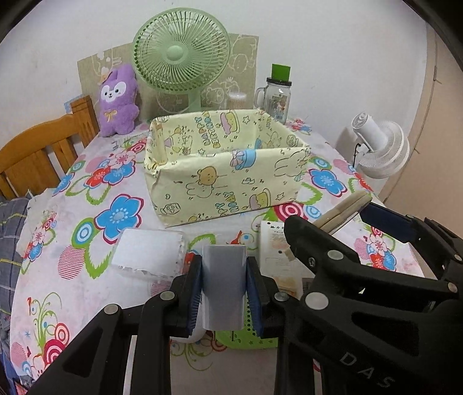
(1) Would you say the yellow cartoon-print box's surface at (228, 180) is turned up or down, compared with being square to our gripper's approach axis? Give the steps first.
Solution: Normal (right, down, forward): [0.31, 0.68, -0.66]
Fingers: [-0.06, -0.19, 0.98]
Result: Down.
